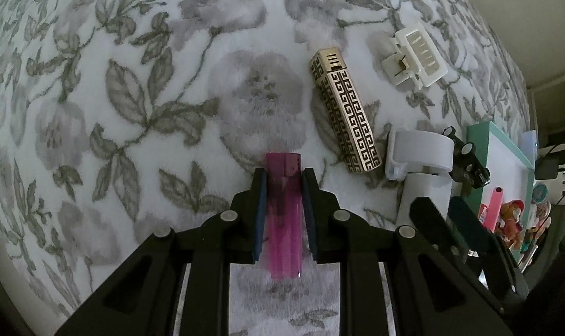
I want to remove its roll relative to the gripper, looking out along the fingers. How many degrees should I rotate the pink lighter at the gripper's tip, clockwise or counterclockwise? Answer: turn it 1° clockwise
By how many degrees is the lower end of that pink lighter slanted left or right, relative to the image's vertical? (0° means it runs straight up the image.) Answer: 0°
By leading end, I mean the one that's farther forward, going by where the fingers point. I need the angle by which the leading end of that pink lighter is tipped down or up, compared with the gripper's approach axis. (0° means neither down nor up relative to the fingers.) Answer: 63° up
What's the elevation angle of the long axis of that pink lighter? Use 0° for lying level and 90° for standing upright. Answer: 0°
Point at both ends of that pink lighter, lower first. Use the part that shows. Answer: (285, 280) and (284, 152)
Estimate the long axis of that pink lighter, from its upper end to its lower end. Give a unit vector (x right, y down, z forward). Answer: x=0.01, y=1.00, z=0.02
